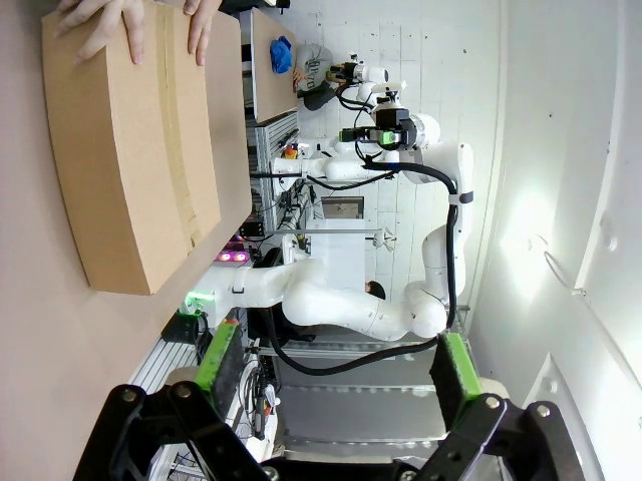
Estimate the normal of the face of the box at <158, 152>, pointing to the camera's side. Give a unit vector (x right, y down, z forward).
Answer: (0.99, 0.03, -0.11)
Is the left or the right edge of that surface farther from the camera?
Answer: right
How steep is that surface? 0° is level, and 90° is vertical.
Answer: 1 degree
